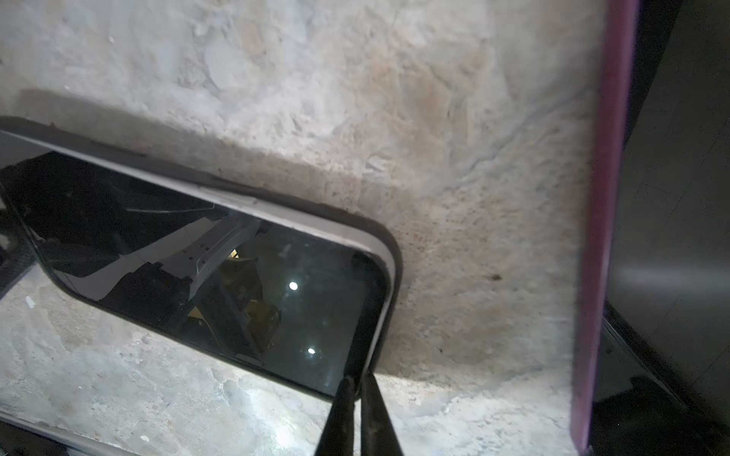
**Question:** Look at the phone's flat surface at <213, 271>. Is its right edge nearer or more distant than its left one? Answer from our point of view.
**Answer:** Nearer

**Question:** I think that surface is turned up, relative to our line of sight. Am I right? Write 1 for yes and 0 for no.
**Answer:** 0

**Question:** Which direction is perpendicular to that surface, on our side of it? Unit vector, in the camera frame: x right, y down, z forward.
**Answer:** [-0.19, 0.36, -0.91]

